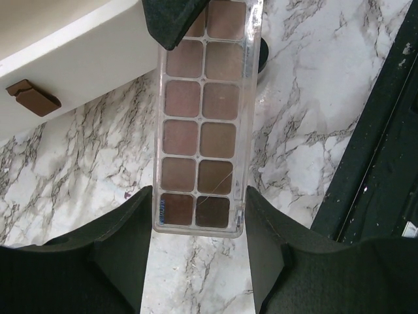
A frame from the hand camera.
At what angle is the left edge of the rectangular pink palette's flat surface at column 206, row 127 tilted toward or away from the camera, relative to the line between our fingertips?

Away by 2°.

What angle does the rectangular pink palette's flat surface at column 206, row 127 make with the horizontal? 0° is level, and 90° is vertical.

17°.

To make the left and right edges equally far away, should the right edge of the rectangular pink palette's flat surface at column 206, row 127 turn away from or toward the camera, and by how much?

Turn it away from the camera by 3°.

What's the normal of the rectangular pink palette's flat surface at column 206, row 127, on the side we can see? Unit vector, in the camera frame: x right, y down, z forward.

(-0.04, 0.07, -1.00)

